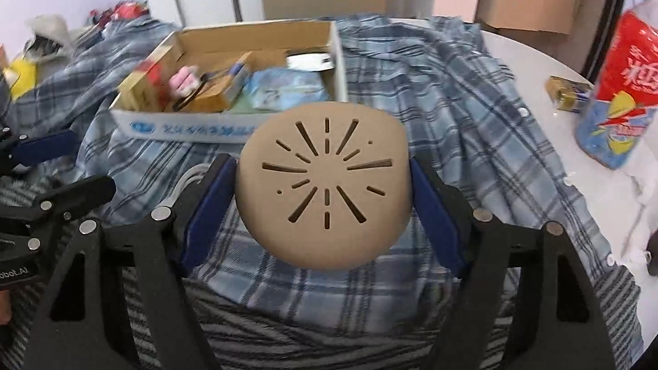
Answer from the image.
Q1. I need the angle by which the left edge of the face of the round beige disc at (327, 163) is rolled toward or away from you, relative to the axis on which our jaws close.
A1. 6 degrees away.

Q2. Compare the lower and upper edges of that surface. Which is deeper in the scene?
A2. Upper.

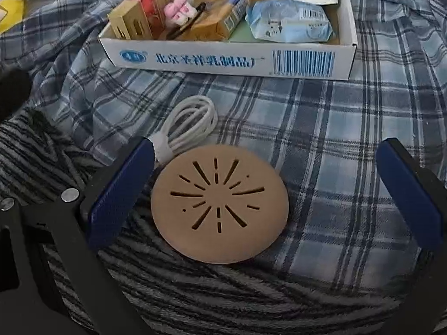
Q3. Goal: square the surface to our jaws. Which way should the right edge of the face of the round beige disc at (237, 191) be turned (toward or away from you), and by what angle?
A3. Turn it 2 degrees toward me.

